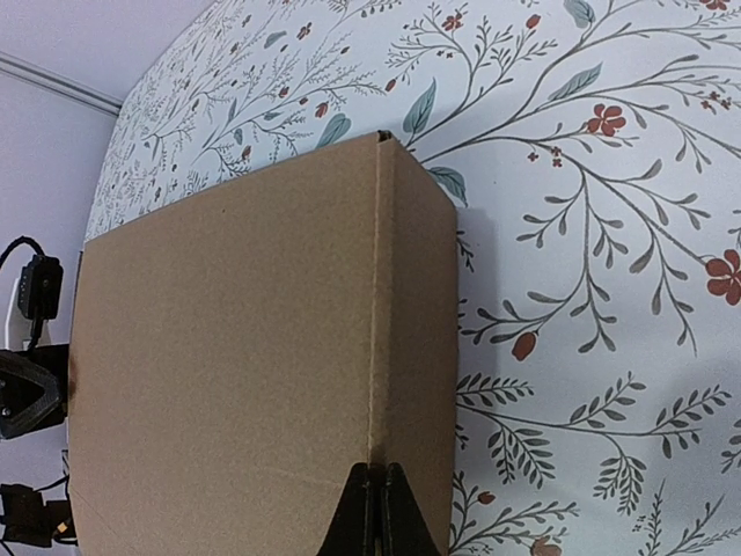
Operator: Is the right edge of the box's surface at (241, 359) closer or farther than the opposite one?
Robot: closer
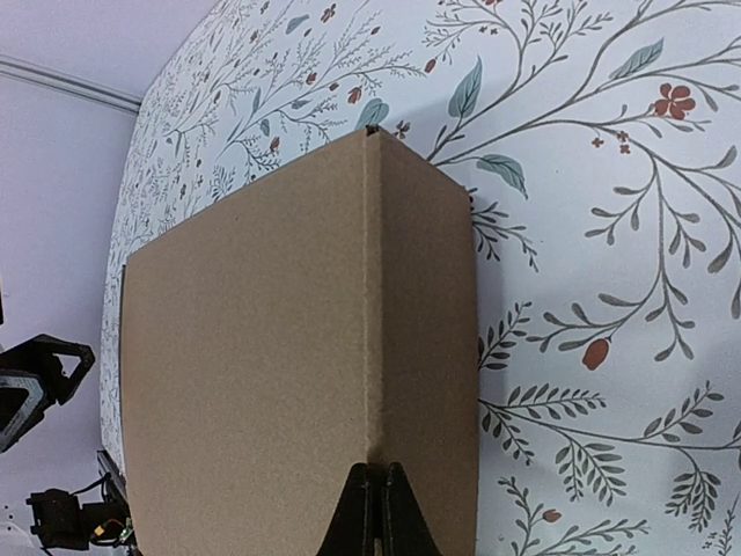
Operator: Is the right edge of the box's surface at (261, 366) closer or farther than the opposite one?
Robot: closer
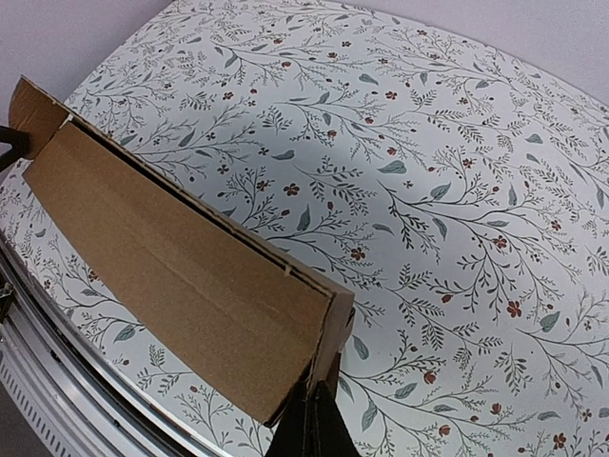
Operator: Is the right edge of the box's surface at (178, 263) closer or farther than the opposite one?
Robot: closer
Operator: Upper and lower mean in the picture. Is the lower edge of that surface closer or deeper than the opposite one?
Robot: closer
